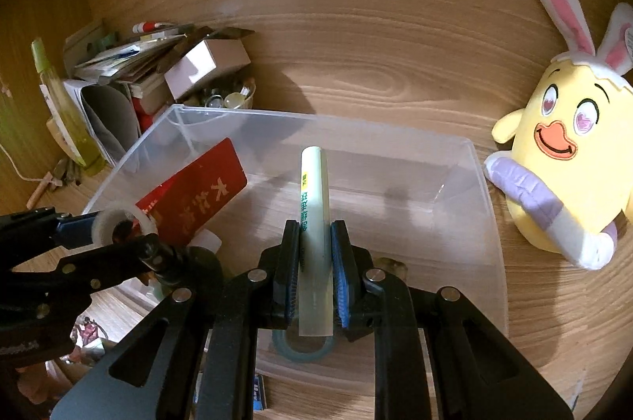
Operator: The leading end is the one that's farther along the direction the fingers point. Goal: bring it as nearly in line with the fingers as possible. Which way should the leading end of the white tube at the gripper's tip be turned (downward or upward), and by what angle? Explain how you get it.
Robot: Ends: upper (313, 146); lower (316, 336)
Axis, lower to upper (right, down, forward): (-0.02, -0.89, 0.46)
Fingers: (-0.02, -0.42, 0.91)
Result: turn it down by 38°
